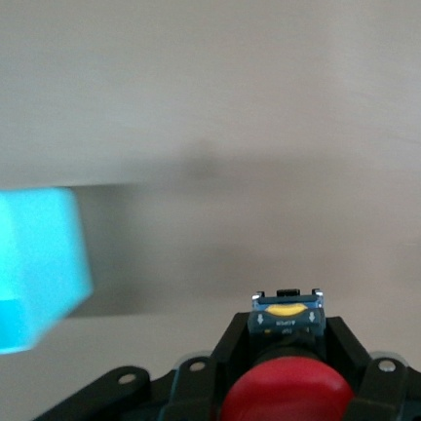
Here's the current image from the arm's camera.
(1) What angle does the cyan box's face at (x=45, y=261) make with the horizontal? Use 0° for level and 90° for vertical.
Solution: 86°.
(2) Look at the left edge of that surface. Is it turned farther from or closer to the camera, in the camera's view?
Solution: Closer to the camera.
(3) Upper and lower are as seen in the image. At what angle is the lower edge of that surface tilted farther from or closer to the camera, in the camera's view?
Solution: Closer to the camera by 3°.
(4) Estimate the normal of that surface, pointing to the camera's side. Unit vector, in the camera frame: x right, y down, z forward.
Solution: (0.96, -0.08, -0.28)
